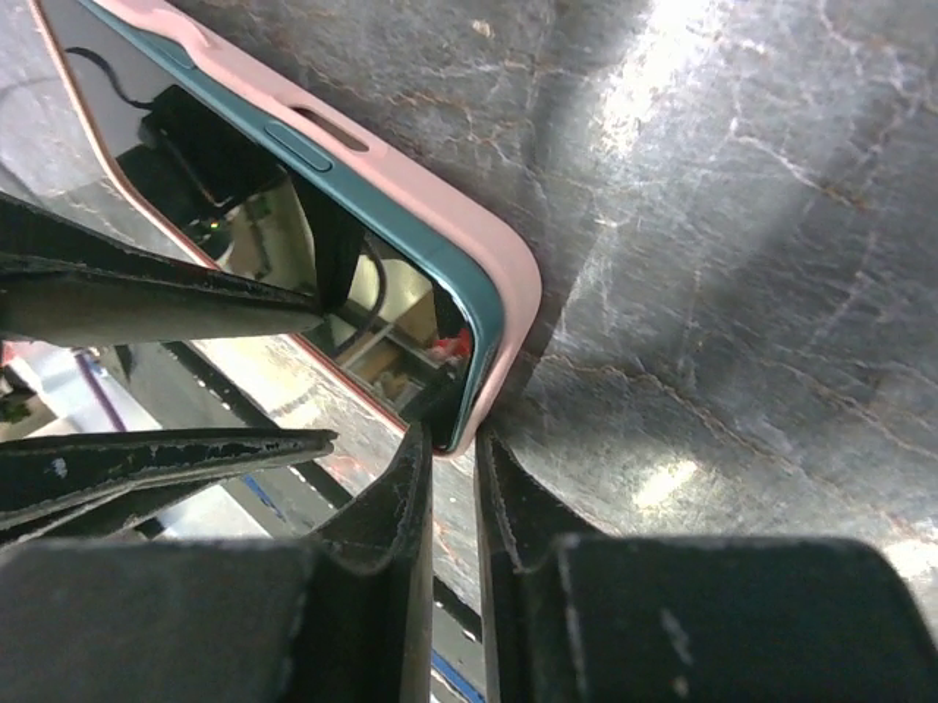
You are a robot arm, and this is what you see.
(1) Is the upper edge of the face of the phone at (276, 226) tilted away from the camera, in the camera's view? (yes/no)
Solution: No
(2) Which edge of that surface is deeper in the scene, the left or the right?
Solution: Left
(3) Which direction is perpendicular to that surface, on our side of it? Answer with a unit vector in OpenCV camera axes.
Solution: x=-0.61, y=0.59, z=-0.52
